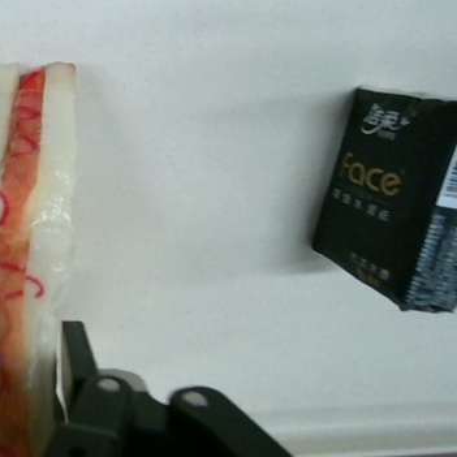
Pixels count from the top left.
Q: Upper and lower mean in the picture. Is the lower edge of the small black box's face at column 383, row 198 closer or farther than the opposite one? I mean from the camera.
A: Closer
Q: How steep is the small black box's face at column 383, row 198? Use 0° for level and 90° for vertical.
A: 89 degrees
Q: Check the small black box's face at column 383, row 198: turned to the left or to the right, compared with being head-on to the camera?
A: Left
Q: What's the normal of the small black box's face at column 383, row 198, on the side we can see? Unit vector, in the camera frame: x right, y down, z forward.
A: x=-0.89, y=-0.09, z=-0.44
